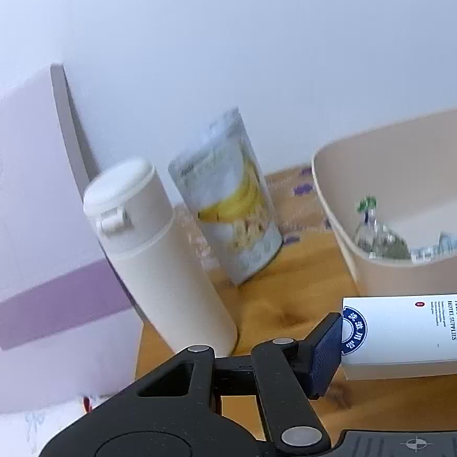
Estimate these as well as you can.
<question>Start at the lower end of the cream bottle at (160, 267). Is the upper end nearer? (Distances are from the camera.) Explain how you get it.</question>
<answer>Ends: upper (109, 167); lower (222, 360)
Axis, lower to upper (right, down, forward): x=-0.35, y=-0.79, z=-0.50
Result: yes</answer>
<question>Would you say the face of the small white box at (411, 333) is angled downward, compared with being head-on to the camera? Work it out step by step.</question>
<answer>Normal (right, down, forward): x=-0.35, y=-0.63, z=-0.69
Result: no</answer>
